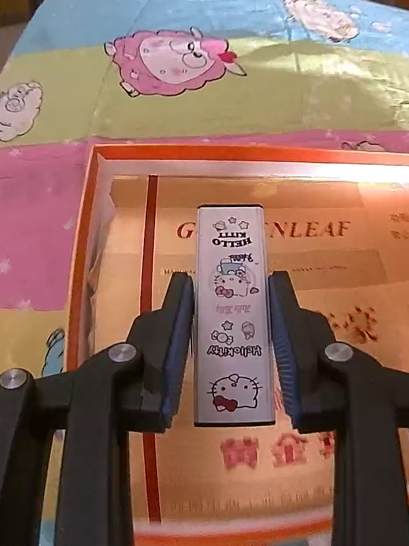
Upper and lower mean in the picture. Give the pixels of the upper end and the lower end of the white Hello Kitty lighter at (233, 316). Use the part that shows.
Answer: (230, 204) and (236, 426)
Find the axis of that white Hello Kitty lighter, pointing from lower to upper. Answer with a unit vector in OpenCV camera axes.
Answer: [0.01, -0.94, 0.34]
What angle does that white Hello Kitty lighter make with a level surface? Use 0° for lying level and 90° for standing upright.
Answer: 0 degrees.
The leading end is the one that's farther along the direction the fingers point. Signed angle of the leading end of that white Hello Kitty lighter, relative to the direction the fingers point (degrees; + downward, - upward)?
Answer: -41
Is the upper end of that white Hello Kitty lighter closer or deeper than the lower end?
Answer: Deeper.
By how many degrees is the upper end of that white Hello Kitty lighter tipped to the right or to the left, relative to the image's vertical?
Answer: Left by 2 degrees.
